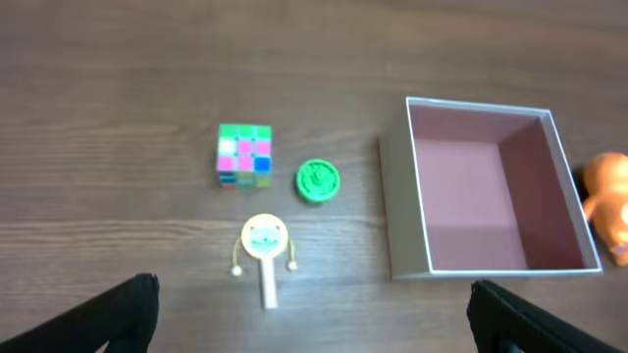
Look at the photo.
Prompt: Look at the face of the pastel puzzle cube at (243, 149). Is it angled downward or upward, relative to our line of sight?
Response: Upward.

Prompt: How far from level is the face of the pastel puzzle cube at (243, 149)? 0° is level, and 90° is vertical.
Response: 0°.

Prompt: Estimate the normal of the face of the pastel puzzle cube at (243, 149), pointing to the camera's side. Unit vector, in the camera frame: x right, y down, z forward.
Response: [0.16, -0.34, -0.93]

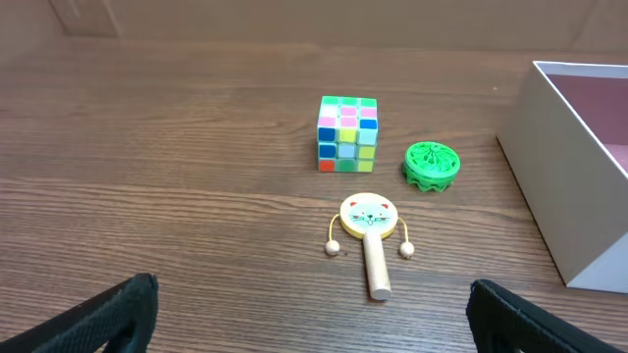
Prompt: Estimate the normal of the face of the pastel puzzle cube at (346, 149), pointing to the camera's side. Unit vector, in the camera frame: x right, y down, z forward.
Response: [-0.09, 0.70, -0.71]

